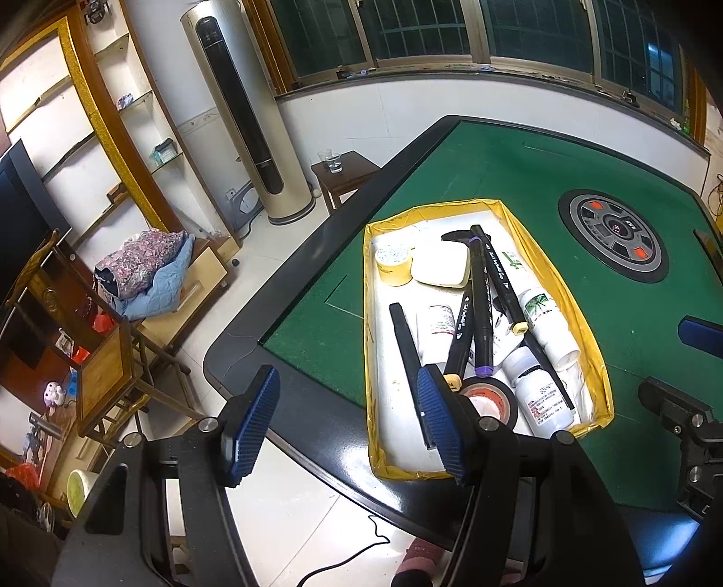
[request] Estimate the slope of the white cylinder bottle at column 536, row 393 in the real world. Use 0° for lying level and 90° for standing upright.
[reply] 7 degrees.
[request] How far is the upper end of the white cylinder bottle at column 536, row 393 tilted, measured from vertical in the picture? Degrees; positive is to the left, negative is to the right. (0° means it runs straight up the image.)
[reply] 27
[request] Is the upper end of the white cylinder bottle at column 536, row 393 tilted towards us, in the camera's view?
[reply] No.
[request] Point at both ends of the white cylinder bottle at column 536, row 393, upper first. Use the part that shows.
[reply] column 513, row 351 and column 556, row 435
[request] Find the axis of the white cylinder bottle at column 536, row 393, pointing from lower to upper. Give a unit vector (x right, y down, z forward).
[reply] x=-0.16, y=-0.64, z=0.76
